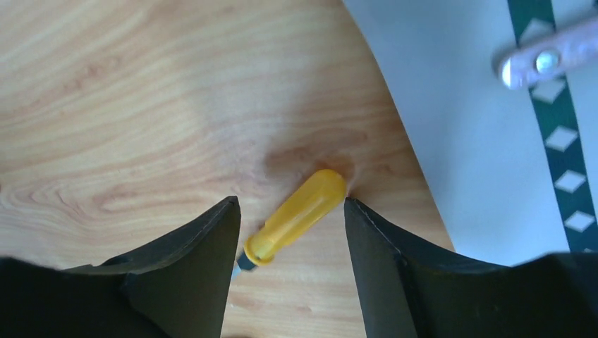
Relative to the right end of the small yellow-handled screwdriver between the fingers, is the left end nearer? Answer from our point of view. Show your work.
Ends: left (239, 269); right (340, 174)
Axis, right to left (right, down, forward): x=-0.63, y=0.66, z=0.42
Result: No

